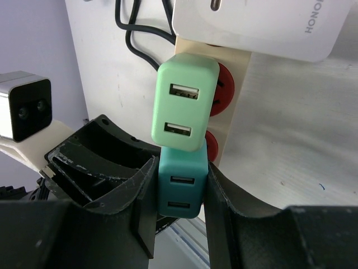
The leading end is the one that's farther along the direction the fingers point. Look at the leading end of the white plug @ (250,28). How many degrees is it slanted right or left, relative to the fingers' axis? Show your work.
Ends: left (173,21); right (339,36)
Axis, right to left (right, down, forward): x=-0.91, y=-0.24, z=0.33
Fingers: x=0.01, y=-0.76, z=0.65
Result: left by 67 deg
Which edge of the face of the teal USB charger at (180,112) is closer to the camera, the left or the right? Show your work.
Normal (right, down, forward): x=-0.14, y=0.40, z=-0.91
Result: the right edge
